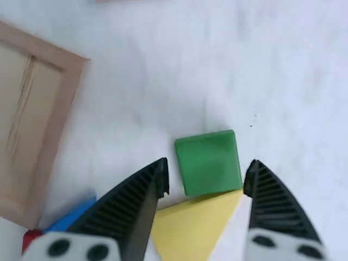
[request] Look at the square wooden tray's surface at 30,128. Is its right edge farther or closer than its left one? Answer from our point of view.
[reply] Closer.
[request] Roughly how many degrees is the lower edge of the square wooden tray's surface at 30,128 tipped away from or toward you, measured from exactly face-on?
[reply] Away by 15°.
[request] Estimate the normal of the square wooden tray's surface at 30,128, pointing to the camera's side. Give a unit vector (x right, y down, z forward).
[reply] [-0.11, 0.21, -0.97]
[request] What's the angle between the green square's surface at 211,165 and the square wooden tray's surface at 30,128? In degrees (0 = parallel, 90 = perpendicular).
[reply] 2°.
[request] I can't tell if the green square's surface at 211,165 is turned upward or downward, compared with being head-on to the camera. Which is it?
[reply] Down.
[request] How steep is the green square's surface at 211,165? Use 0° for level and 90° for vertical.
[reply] 2°.
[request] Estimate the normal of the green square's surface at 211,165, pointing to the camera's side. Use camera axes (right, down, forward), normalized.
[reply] [-0.14, 0.22, -0.97]
